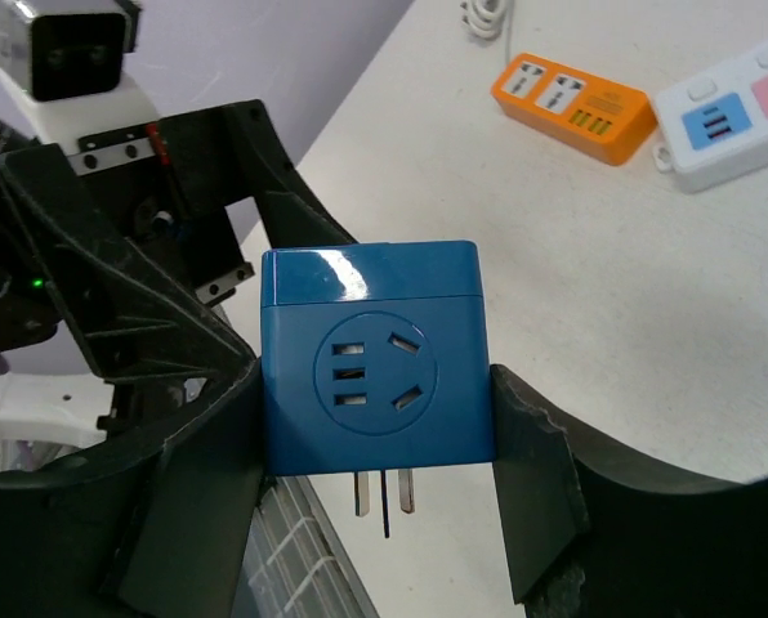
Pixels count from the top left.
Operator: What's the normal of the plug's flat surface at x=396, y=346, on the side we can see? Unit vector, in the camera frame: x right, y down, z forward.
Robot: (0.01, -0.18, -0.98)
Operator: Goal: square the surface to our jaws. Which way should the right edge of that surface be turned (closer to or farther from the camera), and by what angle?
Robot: Turn it closer to the camera by 3°
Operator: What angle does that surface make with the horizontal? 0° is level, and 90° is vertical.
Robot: 44°
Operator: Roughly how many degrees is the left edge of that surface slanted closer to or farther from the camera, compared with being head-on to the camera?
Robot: Closer to the camera by 2°
